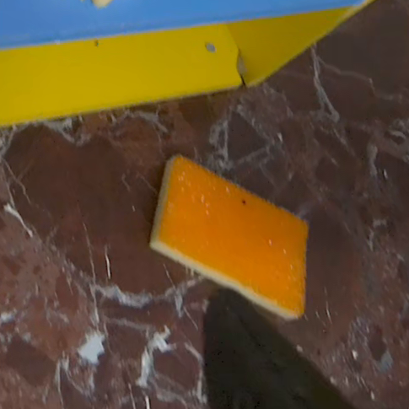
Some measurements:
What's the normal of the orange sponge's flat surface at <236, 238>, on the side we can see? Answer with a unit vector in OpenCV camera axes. [0.50, -0.25, -0.83]
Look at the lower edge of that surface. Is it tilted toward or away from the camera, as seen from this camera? Toward the camera.
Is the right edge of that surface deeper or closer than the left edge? Deeper.
